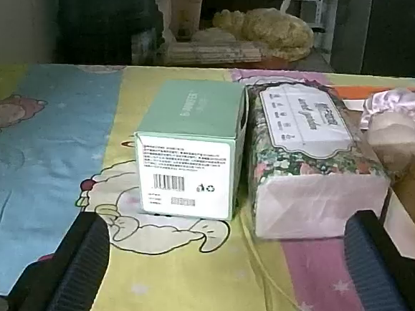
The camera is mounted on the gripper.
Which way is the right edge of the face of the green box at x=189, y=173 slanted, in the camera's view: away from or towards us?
towards
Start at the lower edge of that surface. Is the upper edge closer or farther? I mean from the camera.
closer
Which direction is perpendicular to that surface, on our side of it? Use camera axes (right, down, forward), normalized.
x=-0.15, y=0.50, z=-0.85
